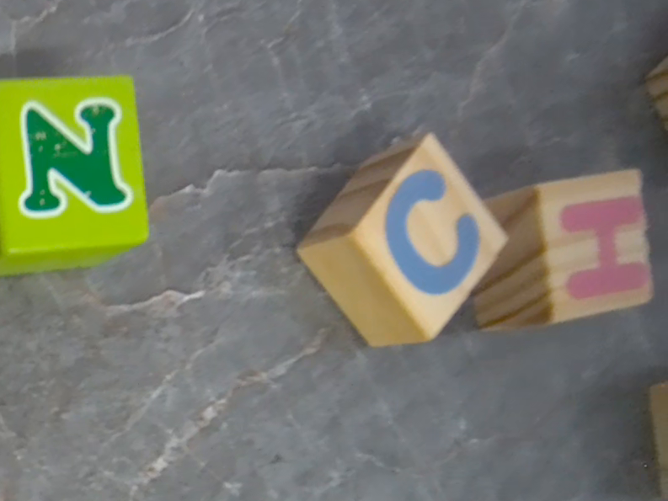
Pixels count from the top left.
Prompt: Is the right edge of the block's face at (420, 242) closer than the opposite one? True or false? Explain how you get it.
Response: Normal (right, down, forward): [0.74, -0.17, -0.65]
Result: False

